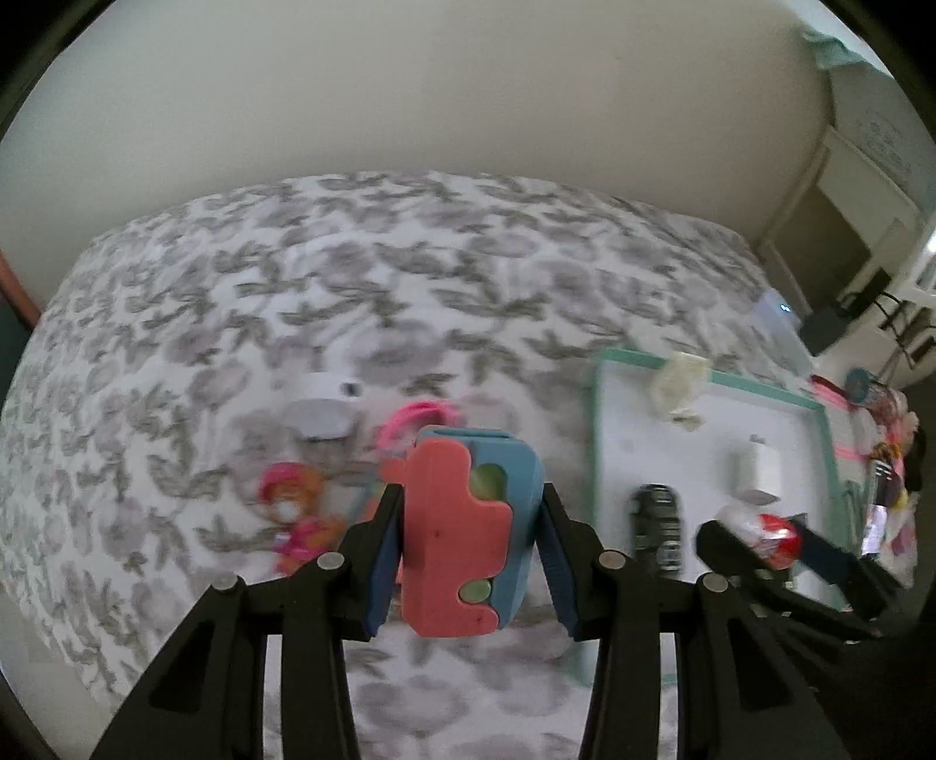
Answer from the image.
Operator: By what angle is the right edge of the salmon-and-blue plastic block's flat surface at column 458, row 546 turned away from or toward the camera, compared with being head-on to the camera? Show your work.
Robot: Normal (right, down, forward): [0.15, -0.09, -0.98]
Result: 8 deg away
